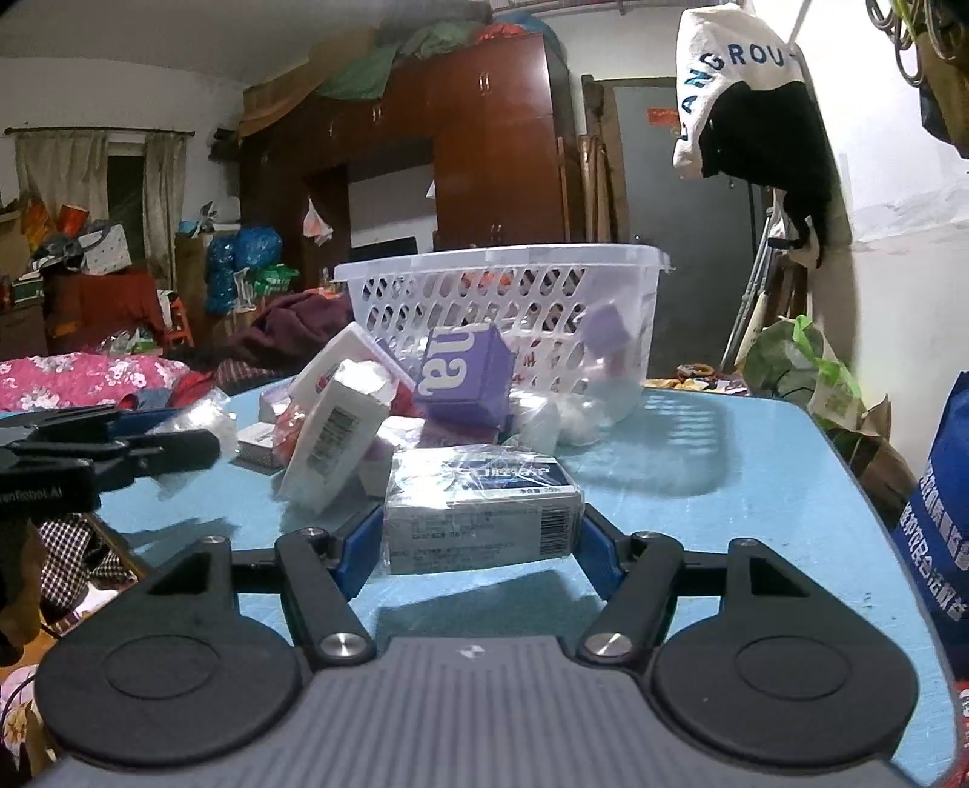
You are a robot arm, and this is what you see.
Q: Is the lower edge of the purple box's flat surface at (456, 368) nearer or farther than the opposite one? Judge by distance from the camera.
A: Nearer
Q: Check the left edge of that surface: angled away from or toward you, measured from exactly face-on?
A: Away
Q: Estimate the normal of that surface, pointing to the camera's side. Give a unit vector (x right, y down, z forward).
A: (-0.27, -0.46, -0.84)
